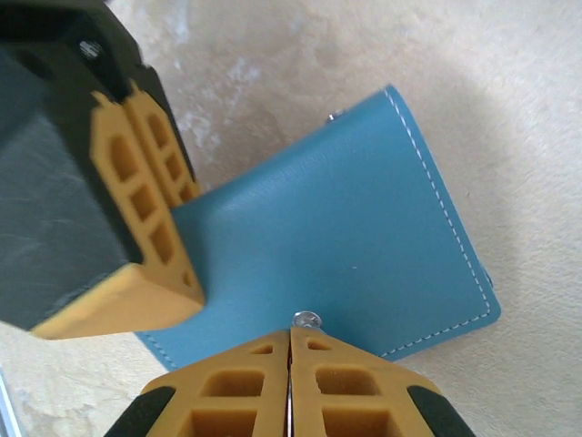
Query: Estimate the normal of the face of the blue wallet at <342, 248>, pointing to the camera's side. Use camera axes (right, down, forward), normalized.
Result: [-0.07, 0.34, -0.94]
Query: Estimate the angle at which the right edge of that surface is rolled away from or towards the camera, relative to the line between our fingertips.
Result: Towards the camera by 4 degrees.
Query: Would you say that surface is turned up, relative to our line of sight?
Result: No.
